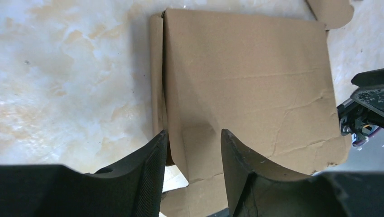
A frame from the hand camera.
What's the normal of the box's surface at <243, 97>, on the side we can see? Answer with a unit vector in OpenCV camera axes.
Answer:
[0.39, -0.03, -0.92]
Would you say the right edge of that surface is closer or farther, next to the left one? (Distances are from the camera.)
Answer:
Farther
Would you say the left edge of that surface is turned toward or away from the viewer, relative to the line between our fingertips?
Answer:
Toward
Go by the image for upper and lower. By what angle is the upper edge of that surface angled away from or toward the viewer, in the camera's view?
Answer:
Away by 6°
